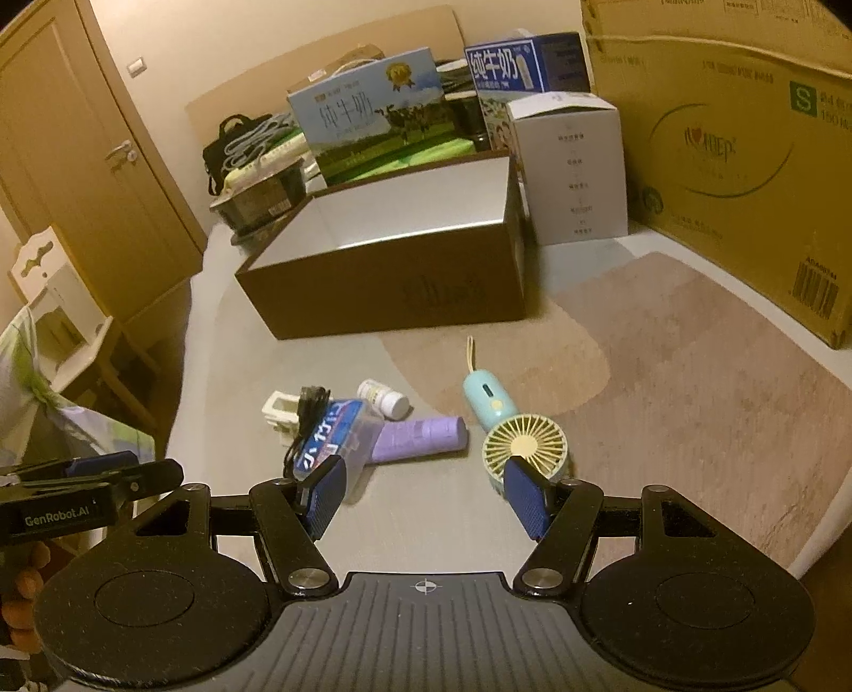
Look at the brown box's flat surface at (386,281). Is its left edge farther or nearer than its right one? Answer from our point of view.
Farther
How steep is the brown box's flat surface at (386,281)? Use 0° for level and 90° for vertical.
89°
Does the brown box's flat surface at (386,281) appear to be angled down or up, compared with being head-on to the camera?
Down
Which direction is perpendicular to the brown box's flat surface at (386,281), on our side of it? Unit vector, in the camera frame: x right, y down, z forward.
x=-0.20, y=0.71, z=-0.67
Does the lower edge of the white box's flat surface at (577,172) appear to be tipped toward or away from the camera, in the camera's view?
Away
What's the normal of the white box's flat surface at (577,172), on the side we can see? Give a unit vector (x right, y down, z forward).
x=-0.12, y=0.69, z=-0.72
